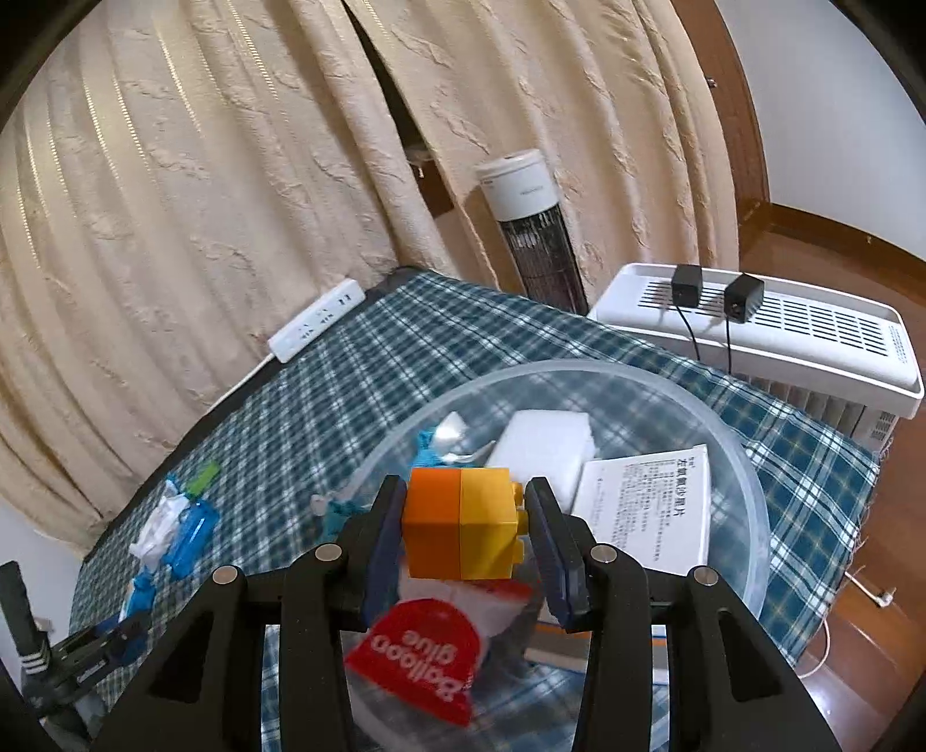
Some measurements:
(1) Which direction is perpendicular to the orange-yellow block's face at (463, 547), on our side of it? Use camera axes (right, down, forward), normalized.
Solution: [-0.01, 0.27, -0.96]
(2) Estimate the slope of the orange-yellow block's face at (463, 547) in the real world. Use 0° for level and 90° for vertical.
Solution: 69 degrees
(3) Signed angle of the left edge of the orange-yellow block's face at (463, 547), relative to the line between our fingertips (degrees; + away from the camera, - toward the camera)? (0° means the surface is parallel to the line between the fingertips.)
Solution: 0
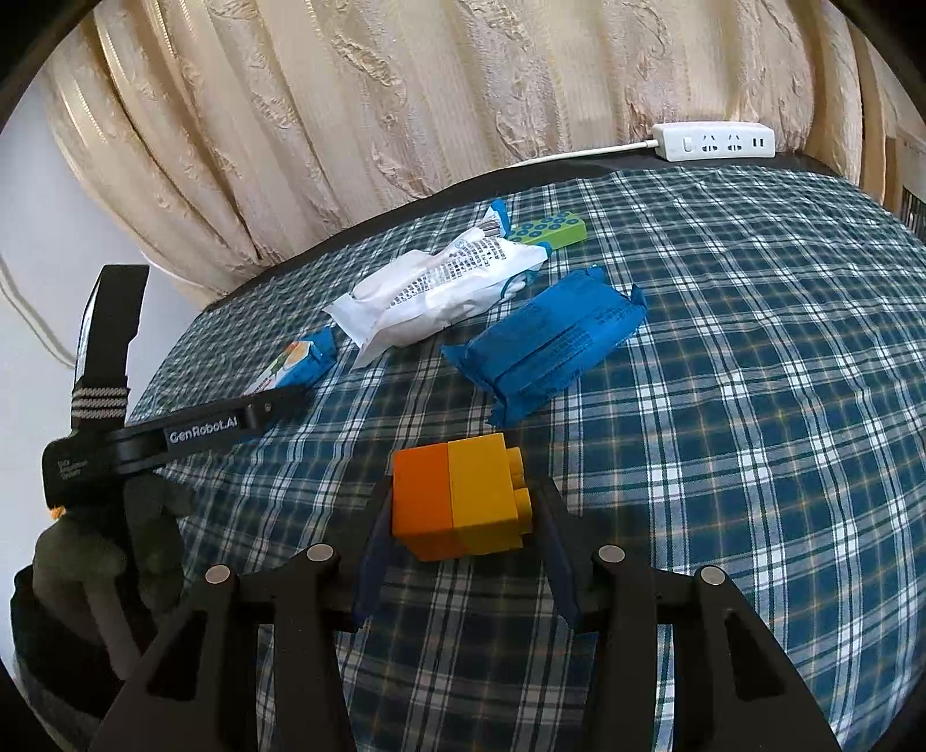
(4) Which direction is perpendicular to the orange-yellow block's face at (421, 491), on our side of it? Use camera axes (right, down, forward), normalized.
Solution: [-0.19, -0.66, -0.73]
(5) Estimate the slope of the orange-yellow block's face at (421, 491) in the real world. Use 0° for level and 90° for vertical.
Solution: 10 degrees
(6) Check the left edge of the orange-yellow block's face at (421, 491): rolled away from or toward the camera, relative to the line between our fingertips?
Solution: away
